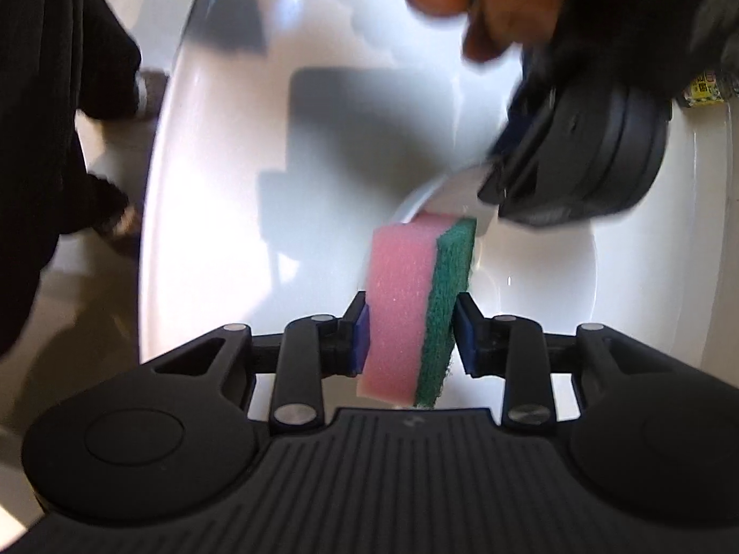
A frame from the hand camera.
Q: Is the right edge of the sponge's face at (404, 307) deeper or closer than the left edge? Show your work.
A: Normal (right, down, forward): (-0.32, 0.14, -0.94)
Result: Closer.
